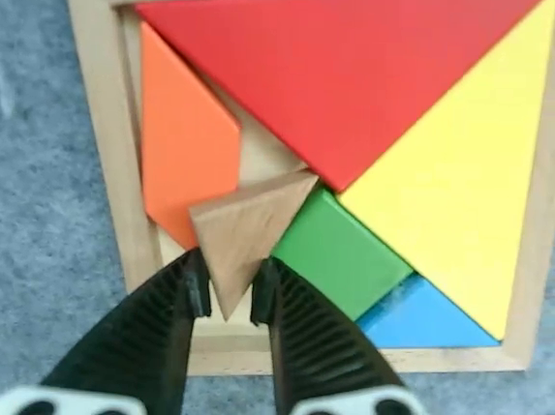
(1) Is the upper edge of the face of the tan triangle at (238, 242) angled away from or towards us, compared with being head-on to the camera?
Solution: Towards
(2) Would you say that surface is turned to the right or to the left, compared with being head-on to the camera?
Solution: Right
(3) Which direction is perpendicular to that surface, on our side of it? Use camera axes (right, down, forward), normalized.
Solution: (0.37, 0.32, -0.87)
